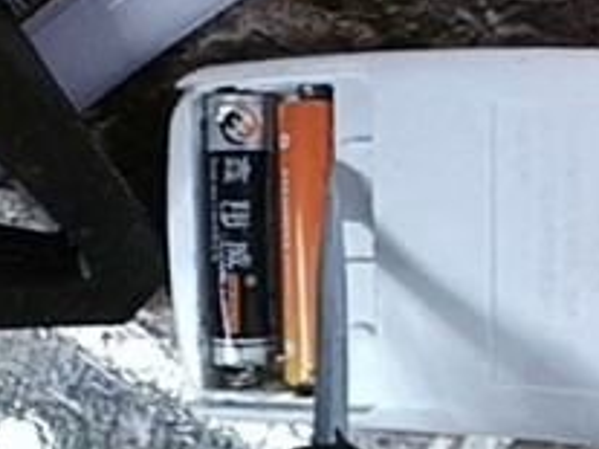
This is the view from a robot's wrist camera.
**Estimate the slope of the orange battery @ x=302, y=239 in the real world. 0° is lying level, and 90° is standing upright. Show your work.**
Ends: upper x=306, y=87; lower x=298, y=392
Axis, lower to upper (right, down, forward): (0.02, -1.00, -0.07)
Up: (-0.31, 0.02, -0.95)
Result: 2 degrees

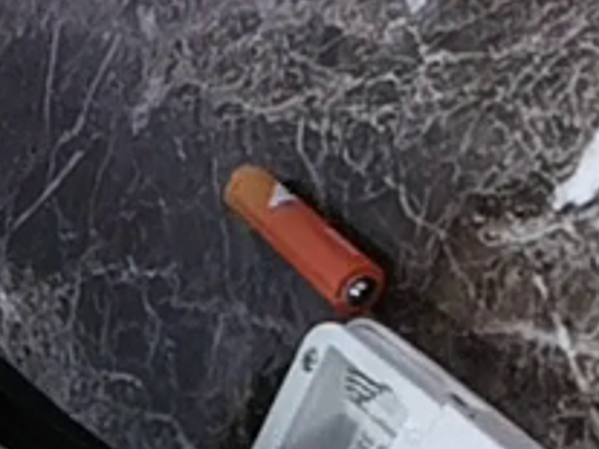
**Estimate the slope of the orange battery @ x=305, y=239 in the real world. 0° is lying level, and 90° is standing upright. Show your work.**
Ends: right x=378, y=301; left x=230, y=178
Axis, left to right (right, down, forward): (0.51, 0.43, -0.74)
Up: (-0.74, -0.26, -0.62)
Result: 2 degrees

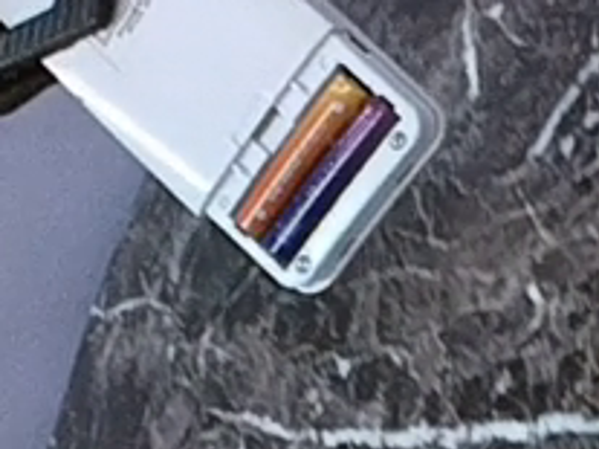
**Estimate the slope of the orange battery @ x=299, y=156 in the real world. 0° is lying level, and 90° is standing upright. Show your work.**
Ends: upper x=357, y=82; lower x=244, y=233
Axis, lower to upper (right, down, forward): (0.54, -0.74, -0.39)
Up: (-0.83, -0.39, -0.40)
Result: 0 degrees

